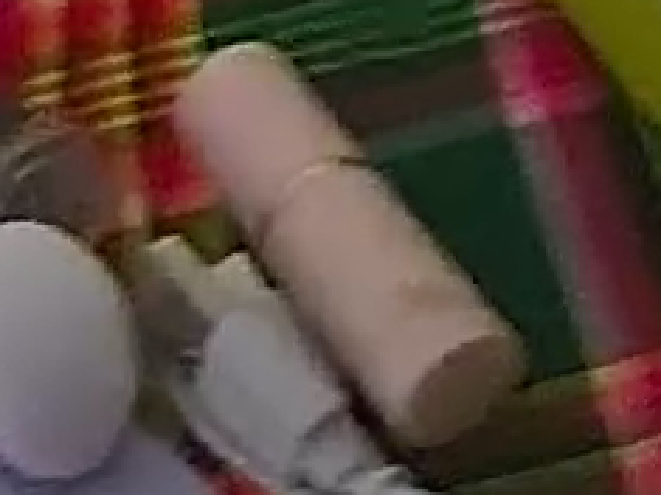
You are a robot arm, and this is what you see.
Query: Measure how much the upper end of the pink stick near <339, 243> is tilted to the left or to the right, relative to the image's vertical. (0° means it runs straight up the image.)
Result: To the left by 37 deg.
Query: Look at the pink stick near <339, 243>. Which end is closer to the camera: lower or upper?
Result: The lower end.
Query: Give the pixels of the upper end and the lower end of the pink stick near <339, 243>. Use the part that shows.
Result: <207, 55> and <481, 423>
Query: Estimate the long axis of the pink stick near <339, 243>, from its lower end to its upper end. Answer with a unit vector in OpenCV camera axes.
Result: x=-0.49, y=-0.65, z=0.57
